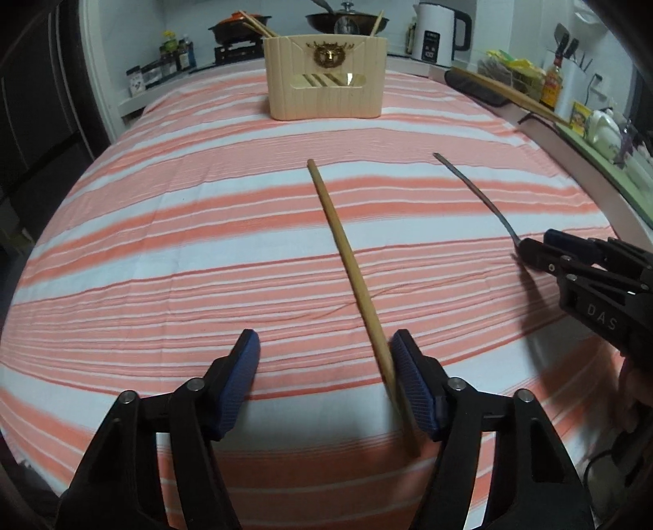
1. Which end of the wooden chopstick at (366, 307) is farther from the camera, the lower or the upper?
Upper
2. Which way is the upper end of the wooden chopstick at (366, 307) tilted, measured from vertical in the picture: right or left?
Left
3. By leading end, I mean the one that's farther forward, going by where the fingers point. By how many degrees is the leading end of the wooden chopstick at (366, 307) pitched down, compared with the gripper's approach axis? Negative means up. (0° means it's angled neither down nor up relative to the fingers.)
-38
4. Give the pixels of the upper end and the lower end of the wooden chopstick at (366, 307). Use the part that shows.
(309, 159) and (416, 455)
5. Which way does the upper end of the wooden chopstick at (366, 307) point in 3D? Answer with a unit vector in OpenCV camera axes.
(-0.24, -0.77, 0.59)
